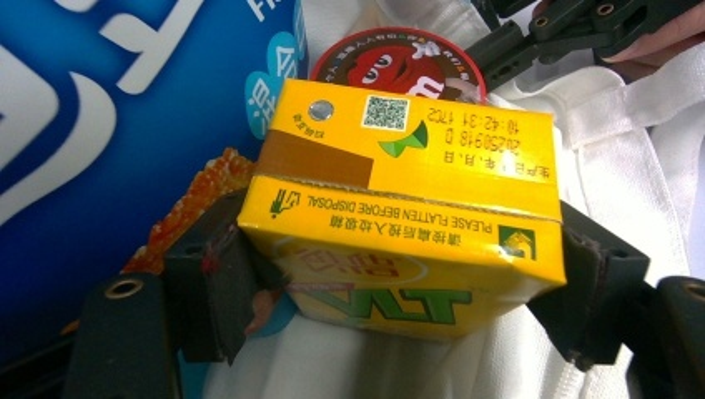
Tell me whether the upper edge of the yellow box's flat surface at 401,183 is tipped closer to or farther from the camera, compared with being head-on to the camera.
Farther.
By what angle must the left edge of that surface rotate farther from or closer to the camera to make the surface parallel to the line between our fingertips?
Turn it 1 degree closer to the camera.
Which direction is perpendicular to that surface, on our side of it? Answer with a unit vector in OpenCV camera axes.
[-0.02, -0.39, -0.92]
